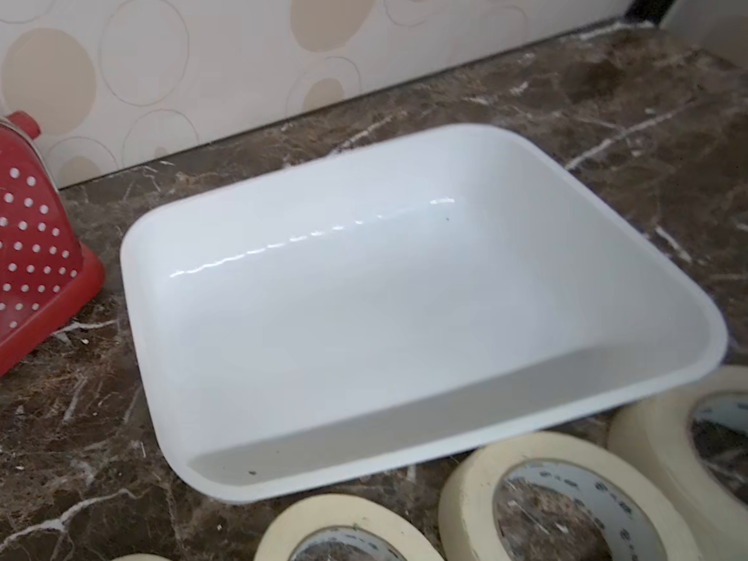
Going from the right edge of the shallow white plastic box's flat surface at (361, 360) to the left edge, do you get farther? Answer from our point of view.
no
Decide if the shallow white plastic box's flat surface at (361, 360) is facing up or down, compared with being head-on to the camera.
up
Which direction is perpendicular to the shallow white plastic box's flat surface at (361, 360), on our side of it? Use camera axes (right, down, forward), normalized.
x=0.21, y=-0.63, z=-0.75
